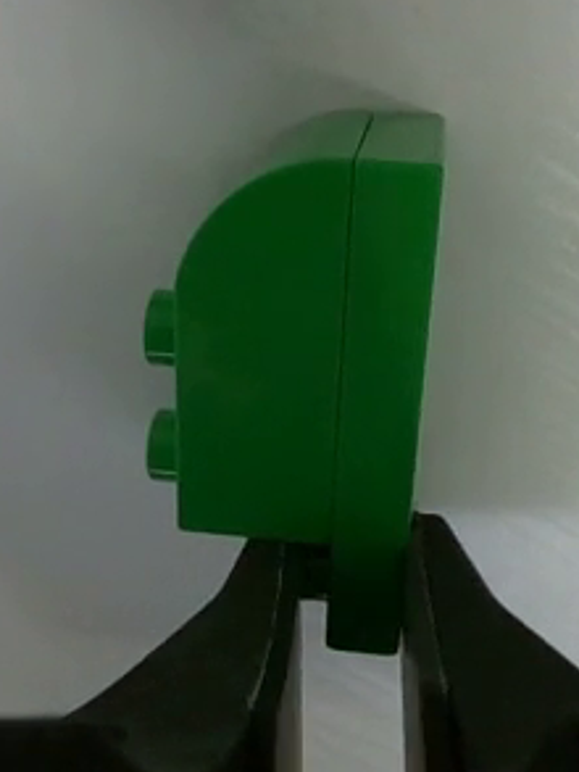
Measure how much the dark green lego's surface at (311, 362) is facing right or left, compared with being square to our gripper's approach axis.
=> Left by 6°
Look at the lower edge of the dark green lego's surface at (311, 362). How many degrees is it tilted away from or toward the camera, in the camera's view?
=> Away by 22°
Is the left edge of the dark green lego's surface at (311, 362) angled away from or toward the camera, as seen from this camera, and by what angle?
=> Away by 8°
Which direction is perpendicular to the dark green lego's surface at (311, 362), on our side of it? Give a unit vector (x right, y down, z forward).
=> [-0.15, 0.39, -0.91]
